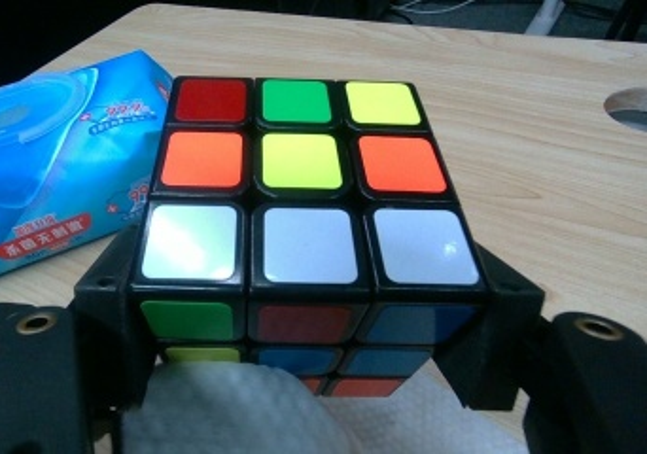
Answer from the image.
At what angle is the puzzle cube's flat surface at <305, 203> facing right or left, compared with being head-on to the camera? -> 9 deg right
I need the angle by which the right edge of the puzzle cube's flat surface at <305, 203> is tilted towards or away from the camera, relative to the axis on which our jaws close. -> 0 deg
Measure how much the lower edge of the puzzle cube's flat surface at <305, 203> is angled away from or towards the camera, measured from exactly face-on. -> 38 deg towards the camera
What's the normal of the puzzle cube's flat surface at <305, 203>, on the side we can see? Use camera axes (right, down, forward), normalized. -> x=0.16, y=-0.56, z=-0.81
